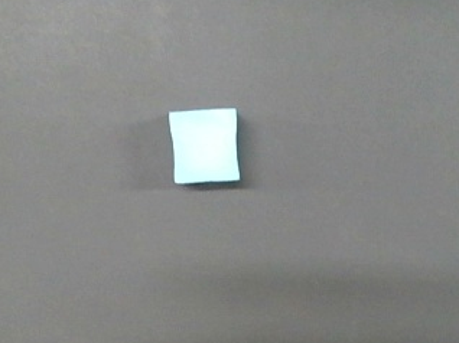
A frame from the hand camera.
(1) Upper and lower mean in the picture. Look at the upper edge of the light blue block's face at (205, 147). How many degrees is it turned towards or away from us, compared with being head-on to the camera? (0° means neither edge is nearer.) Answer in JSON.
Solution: {"direction": "towards", "degrees": 2}
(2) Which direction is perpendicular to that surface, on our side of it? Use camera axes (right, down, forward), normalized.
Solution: x=0.02, y=0.07, z=-1.00
